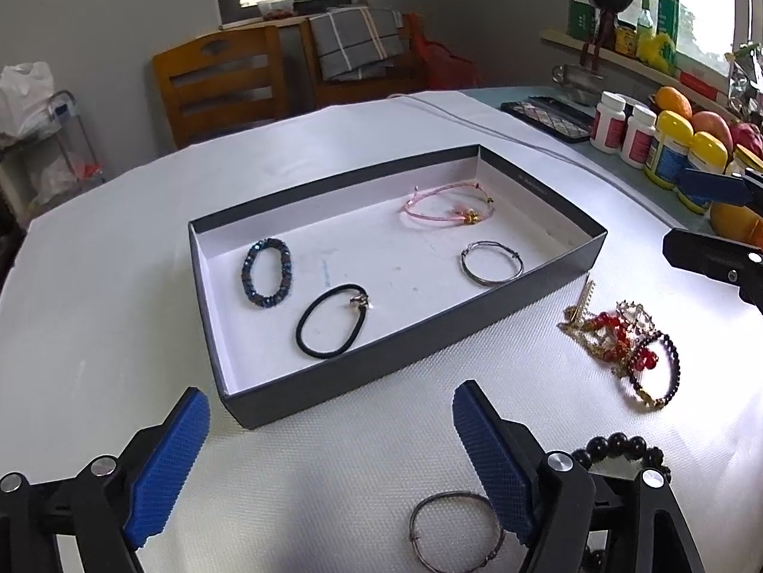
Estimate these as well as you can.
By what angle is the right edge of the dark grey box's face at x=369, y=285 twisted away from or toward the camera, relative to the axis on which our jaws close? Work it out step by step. Normal (right, down, forward): (0.01, -0.70, -0.71)
Line between the fingertips: (0.99, 0.01, 0.15)
Result: toward by 6°
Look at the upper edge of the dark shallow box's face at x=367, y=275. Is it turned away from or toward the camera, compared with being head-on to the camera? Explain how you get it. Normal (right, down, forward): (0.01, -0.70, -0.72)
Result: away
